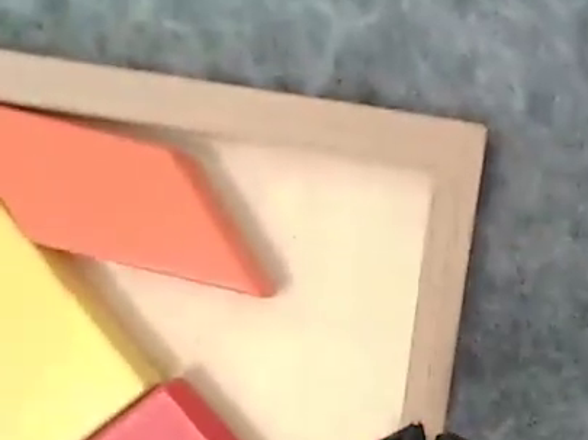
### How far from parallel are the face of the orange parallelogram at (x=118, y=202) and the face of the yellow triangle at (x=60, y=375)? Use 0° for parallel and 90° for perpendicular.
1 degree.

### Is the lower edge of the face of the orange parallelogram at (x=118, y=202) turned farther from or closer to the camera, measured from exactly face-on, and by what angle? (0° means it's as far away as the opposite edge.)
Closer to the camera by 3 degrees.

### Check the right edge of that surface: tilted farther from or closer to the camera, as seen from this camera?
Closer to the camera.

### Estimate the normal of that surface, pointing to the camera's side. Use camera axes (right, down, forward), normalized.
x=-0.25, y=-0.05, z=-0.97

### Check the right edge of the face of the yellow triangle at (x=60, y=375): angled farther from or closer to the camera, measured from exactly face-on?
Closer to the camera.

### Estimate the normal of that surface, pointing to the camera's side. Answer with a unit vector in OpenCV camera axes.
x=-0.26, y=-0.03, z=-0.96

